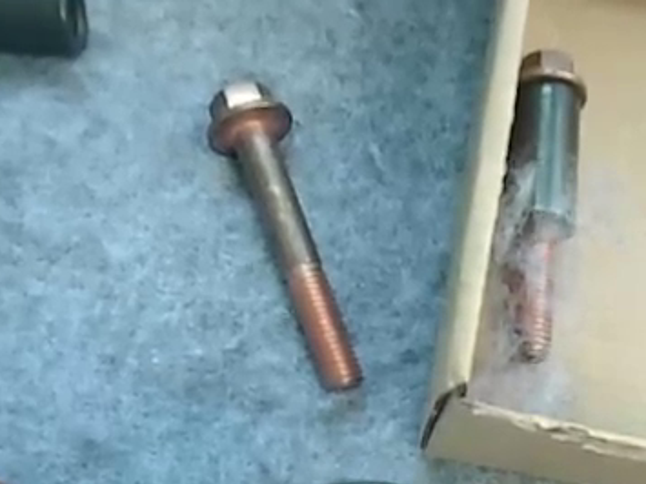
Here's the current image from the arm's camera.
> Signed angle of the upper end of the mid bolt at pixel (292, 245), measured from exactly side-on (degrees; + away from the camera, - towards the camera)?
22
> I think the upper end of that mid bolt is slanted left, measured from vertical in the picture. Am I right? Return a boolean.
true
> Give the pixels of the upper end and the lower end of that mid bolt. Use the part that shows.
(233, 83) and (346, 390)
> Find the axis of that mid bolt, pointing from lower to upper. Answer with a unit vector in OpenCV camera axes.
[-0.33, -0.87, 0.36]
